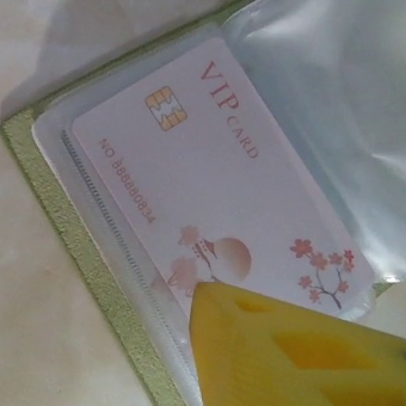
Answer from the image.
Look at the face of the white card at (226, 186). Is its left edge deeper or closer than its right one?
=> closer
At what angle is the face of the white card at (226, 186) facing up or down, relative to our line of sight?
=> 6 deg up
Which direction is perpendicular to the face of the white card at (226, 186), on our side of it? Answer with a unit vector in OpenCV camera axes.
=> (0.48, -0.05, -0.87)
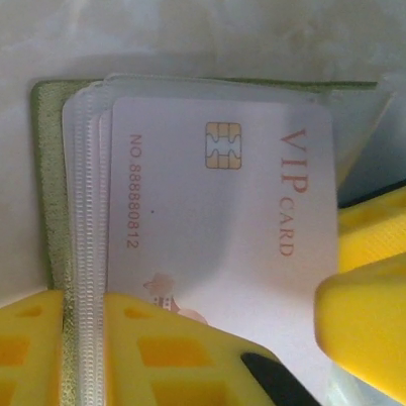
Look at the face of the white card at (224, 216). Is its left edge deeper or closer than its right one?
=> closer
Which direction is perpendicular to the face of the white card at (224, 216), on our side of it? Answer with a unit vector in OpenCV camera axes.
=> (0.40, 0.03, -0.92)
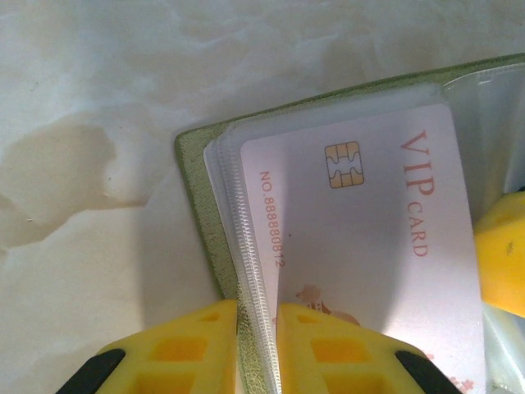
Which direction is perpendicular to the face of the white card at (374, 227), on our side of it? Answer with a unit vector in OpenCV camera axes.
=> (-0.06, 0.11, -0.99)
